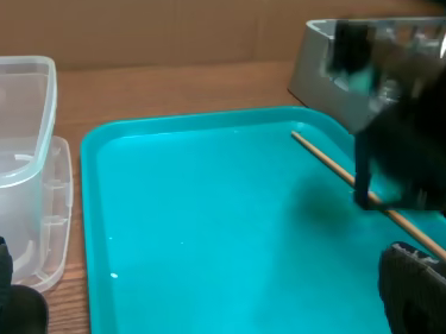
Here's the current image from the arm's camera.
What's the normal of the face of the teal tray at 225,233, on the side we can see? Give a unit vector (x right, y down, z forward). (0.10, -0.79, -0.60)
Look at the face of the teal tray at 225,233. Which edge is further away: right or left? The right edge.
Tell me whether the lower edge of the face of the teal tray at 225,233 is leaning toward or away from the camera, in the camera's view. Toward the camera.
